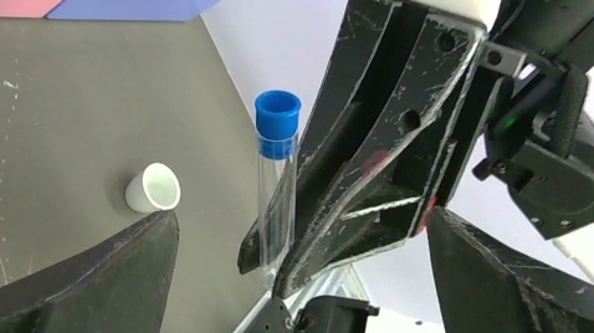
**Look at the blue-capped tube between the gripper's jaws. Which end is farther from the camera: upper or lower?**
Lower

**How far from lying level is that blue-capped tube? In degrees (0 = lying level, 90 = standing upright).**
37 degrees

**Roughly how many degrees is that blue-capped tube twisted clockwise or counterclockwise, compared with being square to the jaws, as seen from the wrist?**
Clockwise by 4 degrees

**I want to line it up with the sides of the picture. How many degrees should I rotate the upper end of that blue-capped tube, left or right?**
Turn it left by 2 degrees

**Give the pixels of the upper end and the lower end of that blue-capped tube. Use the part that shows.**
(278, 91) and (273, 287)

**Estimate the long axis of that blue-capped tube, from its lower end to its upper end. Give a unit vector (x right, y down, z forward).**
(0.05, -0.77, -0.64)

